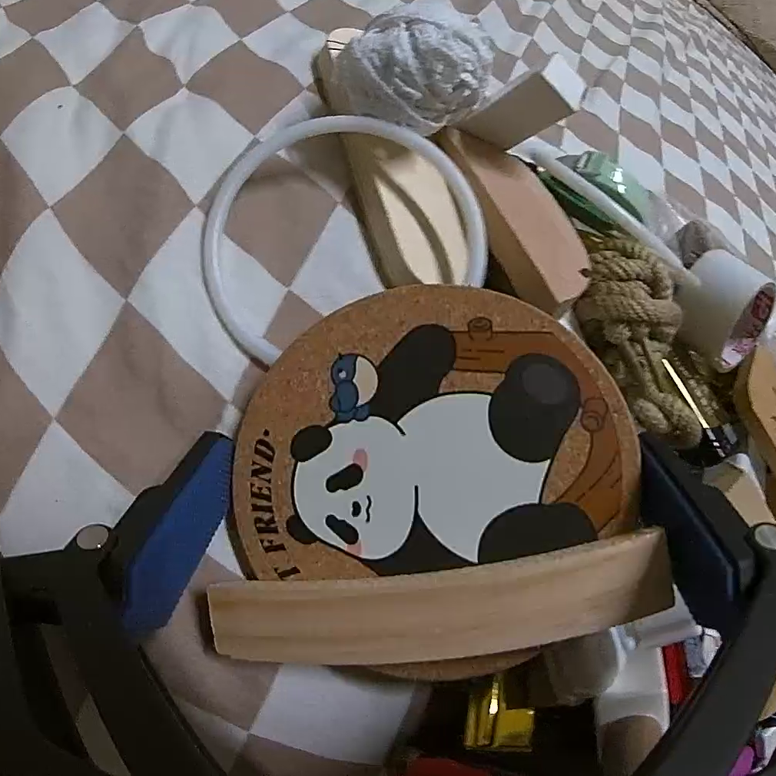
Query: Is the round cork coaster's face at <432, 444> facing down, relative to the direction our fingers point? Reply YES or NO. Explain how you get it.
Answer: Normal (right, down, forward): (-0.15, -0.20, -0.97)
Fingers: (0.07, -0.43, 0.90)
Result: NO
